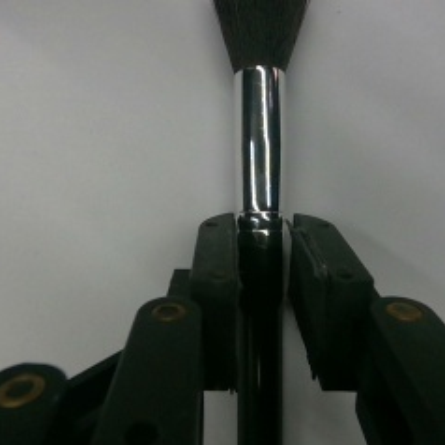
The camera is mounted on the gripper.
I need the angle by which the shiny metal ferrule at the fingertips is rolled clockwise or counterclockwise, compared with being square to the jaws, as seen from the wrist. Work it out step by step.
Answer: Ends: upper (258, 66); lower (261, 229)
Axis, lower to upper (right, down, forward): [-0.02, -1.00, 0.04]
Fingers: [0.01, -0.30, 0.95]
Result: counterclockwise by 1 degree
